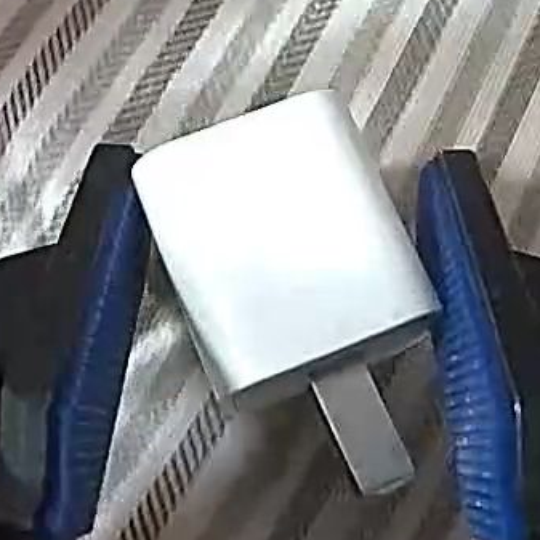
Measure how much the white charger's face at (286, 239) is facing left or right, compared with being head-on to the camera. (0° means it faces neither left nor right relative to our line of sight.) Left by 3°.
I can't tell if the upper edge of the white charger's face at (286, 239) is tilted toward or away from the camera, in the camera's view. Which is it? Away.
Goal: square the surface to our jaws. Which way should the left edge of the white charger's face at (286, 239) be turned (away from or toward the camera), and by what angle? Turn it toward the camera by 3°.
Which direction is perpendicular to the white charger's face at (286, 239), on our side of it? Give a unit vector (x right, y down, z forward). x=-0.06, y=-0.22, z=-0.97
